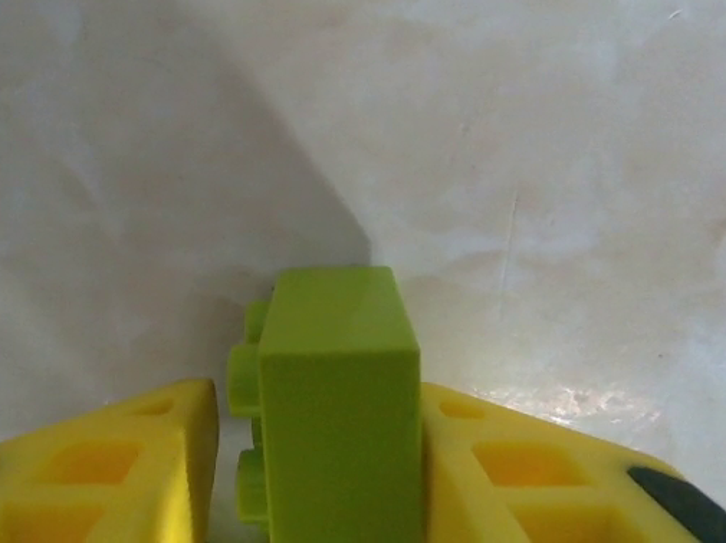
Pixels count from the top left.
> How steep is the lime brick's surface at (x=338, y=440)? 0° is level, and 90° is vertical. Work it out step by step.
Normal (right, down, forward): (0.06, 0.32, -0.95)
Up: (0.12, 0.30, -0.95)
Result: 3°
